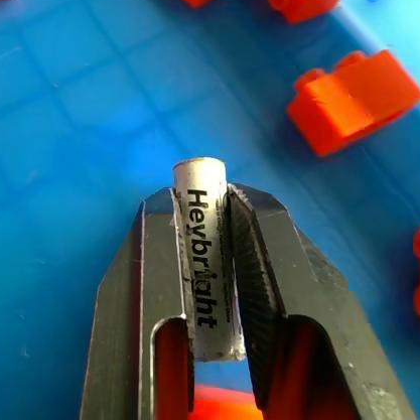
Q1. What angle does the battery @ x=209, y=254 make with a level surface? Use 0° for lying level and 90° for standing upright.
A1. 6 degrees

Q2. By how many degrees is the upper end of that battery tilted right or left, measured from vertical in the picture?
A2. Left by 6 degrees

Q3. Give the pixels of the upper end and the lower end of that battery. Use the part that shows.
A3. x=199, y=158 and x=220, y=360

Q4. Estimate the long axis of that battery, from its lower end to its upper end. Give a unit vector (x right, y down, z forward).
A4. [-0.10, -0.99, 0.12]

